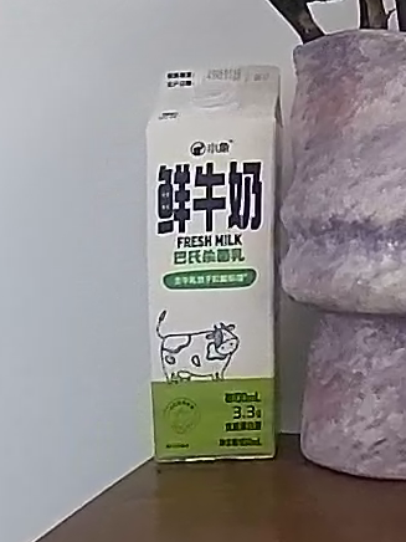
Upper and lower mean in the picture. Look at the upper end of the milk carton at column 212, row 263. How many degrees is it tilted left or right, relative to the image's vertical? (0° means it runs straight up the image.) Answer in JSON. {"direction": "left", "degrees": 1}
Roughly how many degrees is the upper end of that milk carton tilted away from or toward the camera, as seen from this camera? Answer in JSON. {"direction": "toward", "degrees": 3}
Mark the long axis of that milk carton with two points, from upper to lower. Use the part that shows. column 212, row 68 and column 220, row 460
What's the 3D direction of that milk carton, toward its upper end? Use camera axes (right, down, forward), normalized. [-0.05, -1.00, -0.05]
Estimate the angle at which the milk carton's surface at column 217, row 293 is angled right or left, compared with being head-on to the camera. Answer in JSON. {"direction": "left", "degrees": 7}
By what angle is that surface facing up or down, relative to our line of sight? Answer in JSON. {"direction": "down", "degrees": 5}
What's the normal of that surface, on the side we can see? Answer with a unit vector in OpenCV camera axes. [-0.14, 0.06, -0.99]
